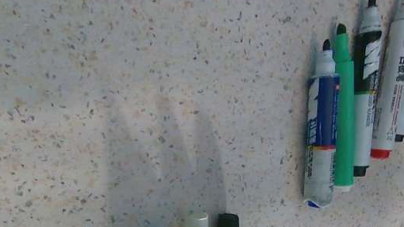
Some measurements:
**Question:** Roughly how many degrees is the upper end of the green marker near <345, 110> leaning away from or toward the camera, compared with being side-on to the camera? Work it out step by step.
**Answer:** Ends: upper <344, 23>; lower <345, 190>
Axis, lower to upper (right, down, forward): [-0.12, -0.99, -0.04]
Result: toward the camera by 5°

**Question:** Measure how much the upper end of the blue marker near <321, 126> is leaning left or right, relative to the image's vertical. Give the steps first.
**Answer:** Ends: upper <326, 39>; lower <317, 207>
Result: right by 3°

